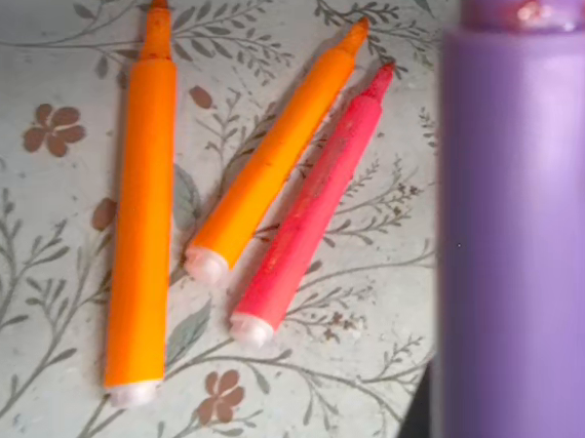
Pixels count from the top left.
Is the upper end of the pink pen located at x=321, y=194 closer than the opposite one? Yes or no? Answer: no
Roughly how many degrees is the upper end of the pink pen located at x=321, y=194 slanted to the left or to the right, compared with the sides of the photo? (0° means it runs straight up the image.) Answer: to the right by 28 deg
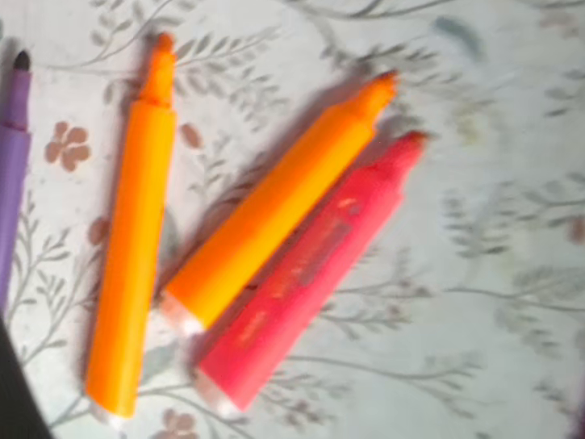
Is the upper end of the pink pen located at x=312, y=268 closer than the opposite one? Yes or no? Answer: no
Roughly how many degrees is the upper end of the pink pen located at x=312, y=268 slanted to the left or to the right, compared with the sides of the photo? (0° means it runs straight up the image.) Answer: to the right by 37 deg
